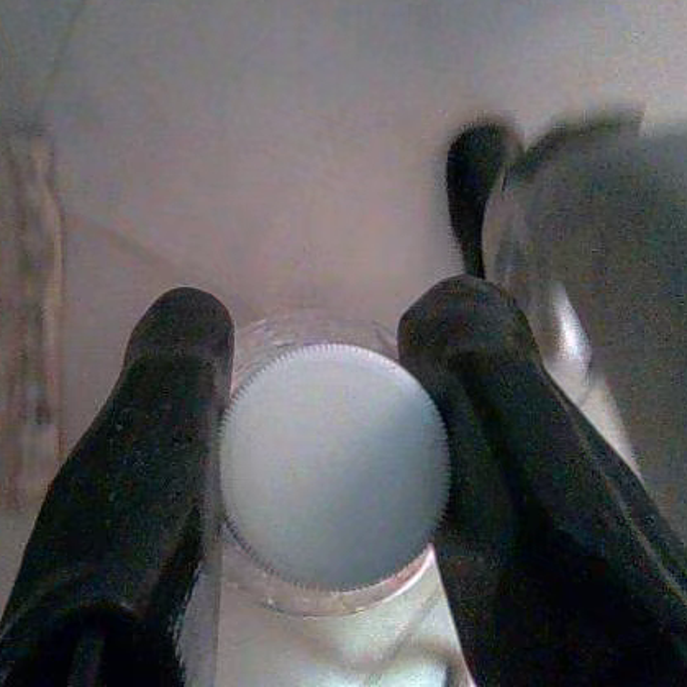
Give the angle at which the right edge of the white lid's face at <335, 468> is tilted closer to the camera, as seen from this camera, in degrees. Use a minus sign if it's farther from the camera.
-4
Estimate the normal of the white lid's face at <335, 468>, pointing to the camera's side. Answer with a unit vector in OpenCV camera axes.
[0.09, -0.17, -0.98]
